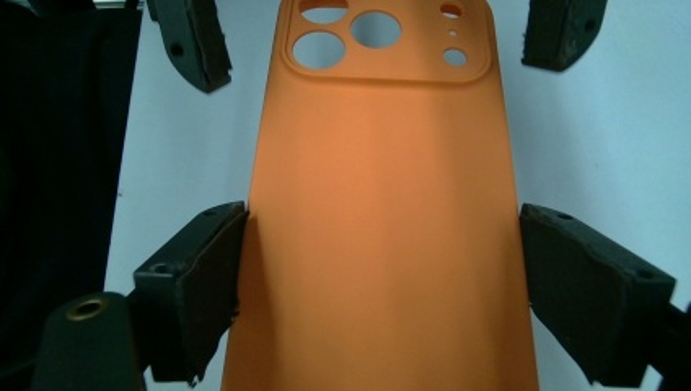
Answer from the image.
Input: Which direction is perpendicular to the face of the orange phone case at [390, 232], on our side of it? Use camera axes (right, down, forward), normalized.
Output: x=0.00, y=-0.32, z=-0.95
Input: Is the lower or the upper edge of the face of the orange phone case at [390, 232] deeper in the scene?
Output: Upper
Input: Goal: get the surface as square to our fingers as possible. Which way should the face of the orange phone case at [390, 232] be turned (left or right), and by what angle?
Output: 0 deg
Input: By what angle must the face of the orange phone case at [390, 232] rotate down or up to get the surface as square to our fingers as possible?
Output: Turn it down by 37 deg
